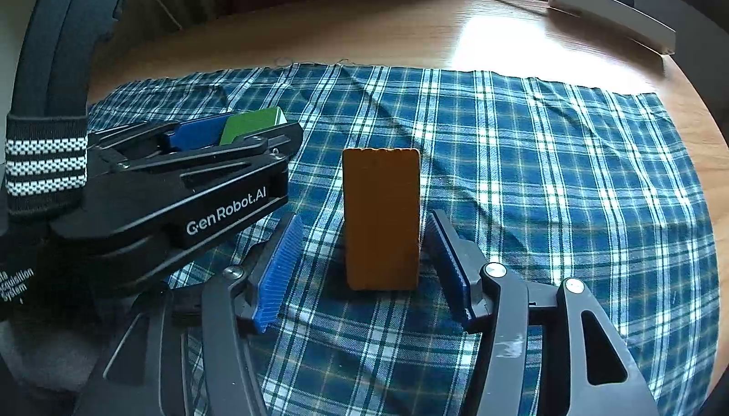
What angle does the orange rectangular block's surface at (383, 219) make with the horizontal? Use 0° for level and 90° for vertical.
40°
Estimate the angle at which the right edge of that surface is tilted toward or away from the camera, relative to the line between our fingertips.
toward by 2°
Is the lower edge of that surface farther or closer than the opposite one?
farther
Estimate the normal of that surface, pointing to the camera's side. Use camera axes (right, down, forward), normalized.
[-0.04, 0.21, -0.98]
